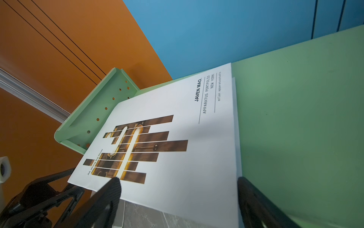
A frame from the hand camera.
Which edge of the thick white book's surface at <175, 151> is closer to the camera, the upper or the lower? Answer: lower
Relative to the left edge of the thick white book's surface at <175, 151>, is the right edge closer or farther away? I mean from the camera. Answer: closer
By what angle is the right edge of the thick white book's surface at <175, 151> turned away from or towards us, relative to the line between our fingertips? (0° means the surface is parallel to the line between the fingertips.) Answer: 32° towards
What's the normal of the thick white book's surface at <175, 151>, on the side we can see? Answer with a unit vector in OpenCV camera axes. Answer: (-0.50, -0.60, -0.62)
